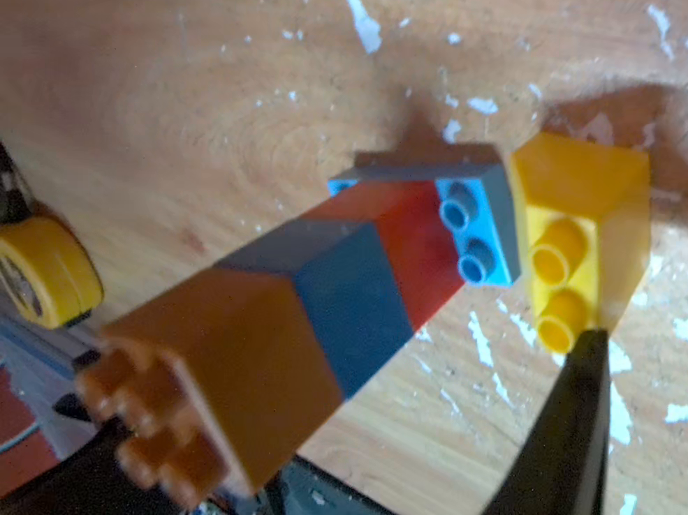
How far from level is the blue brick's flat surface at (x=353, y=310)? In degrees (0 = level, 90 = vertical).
89°.
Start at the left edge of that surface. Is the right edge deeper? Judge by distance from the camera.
Yes.
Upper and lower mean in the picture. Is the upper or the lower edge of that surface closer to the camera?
The upper edge.
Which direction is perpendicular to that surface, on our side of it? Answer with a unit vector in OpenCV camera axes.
x=0.55, y=0.15, z=-0.82
